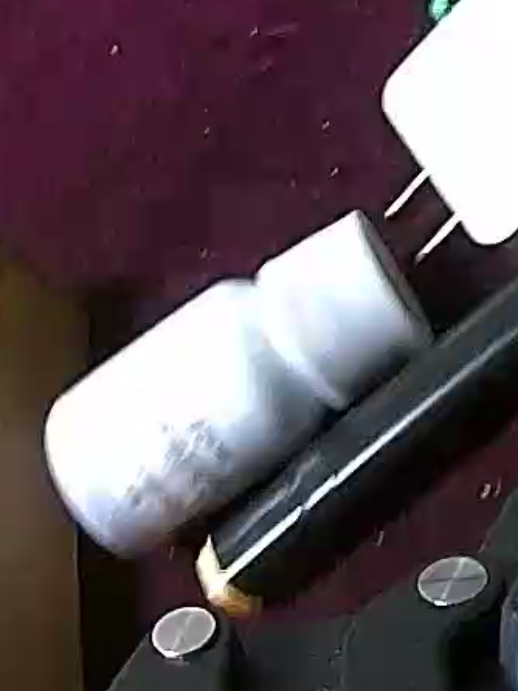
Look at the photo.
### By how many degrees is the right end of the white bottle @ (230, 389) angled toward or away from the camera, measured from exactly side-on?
toward the camera by 21 degrees

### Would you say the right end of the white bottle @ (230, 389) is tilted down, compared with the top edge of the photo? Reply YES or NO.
NO

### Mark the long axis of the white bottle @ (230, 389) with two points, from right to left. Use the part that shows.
(398, 269) and (71, 513)

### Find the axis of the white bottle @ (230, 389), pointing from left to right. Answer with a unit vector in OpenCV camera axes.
[0.79, -0.54, -0.30]

